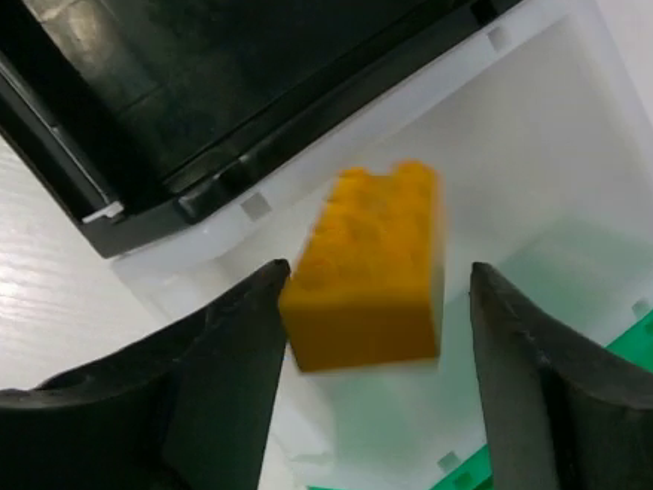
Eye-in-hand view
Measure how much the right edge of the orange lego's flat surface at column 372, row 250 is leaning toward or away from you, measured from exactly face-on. 6 degrees toward.
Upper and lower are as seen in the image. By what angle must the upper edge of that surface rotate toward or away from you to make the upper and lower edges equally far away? Turn it 58 degrees toward me.
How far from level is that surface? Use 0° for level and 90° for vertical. 75 degrees.
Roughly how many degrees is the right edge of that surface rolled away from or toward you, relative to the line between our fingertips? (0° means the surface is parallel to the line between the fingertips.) 2 degrees toward.
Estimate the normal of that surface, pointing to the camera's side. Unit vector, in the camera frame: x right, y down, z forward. x=-0.09, y=-0.86, z=-0.51
